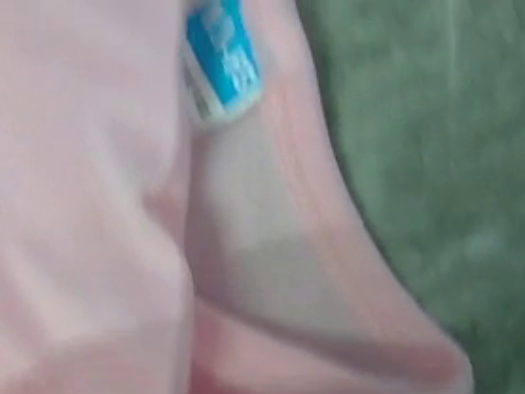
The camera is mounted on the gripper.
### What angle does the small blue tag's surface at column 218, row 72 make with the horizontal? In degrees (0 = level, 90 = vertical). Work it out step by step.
Normal (right, down, forward): (-0.09, 0.19, -0.98)
Up: (-0.10, 0.11, -0.99)
Result: 5 deg

